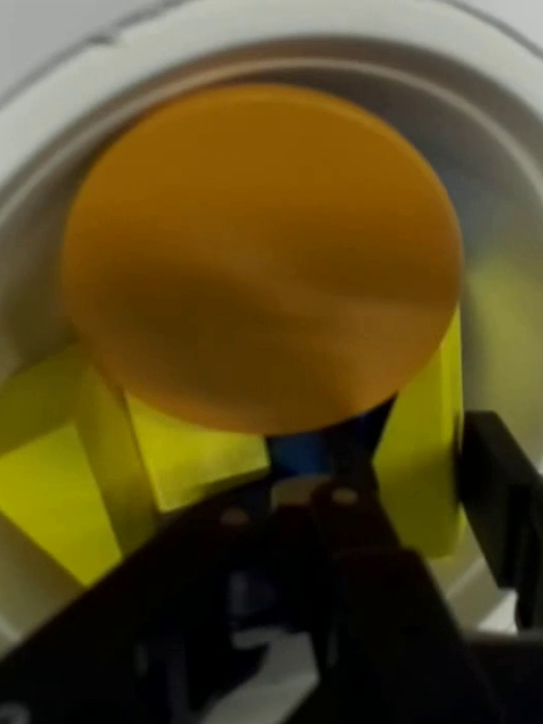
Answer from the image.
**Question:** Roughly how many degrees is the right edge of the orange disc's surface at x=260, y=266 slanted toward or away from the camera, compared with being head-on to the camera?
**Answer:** away by 11°

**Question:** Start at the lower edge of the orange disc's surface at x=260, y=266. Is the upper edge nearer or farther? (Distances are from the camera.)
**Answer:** nearer

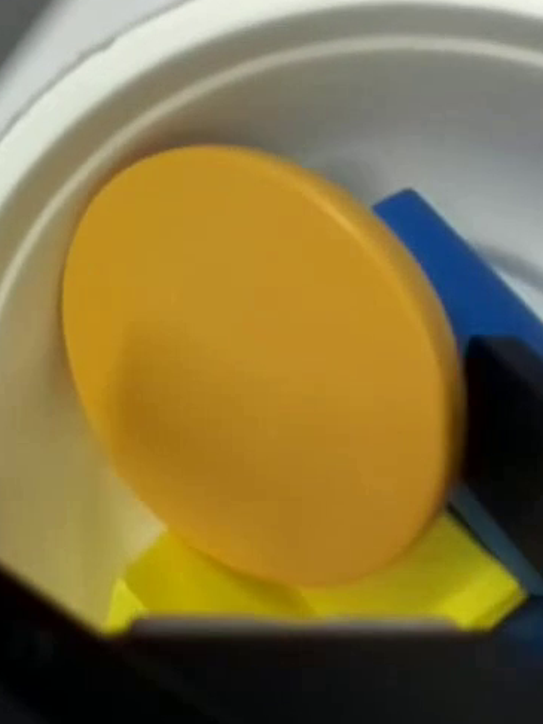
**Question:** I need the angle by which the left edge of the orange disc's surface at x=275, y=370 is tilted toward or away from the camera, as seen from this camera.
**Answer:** away by 34°

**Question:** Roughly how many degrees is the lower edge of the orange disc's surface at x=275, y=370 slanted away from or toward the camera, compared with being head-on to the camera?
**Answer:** away by 19°

